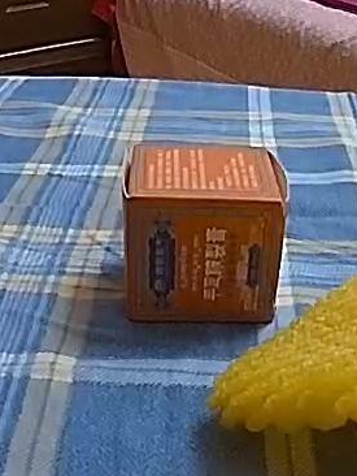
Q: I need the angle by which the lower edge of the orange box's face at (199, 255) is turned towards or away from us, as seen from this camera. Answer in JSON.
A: {"direction": "away", "degrees": 27}
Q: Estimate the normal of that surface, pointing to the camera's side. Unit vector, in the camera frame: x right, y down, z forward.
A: x=-0.01, y=0.43, z=-0.90
